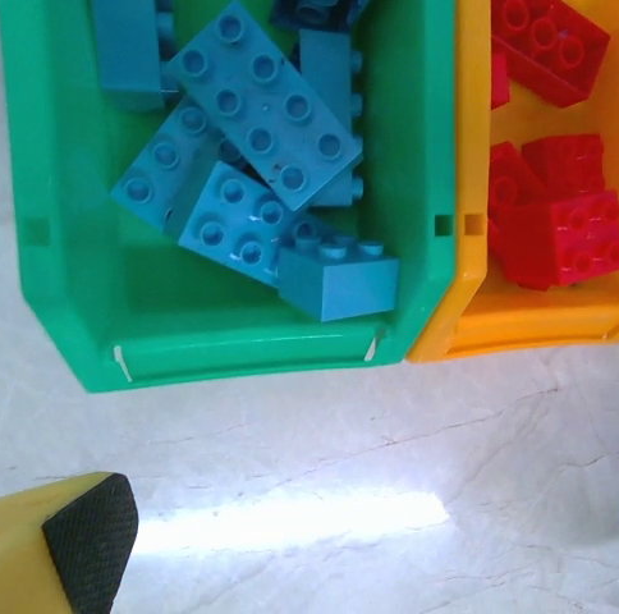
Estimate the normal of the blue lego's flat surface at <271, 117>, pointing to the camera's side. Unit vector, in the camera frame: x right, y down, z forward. x=-0.11, y=0.12, z=-0.99
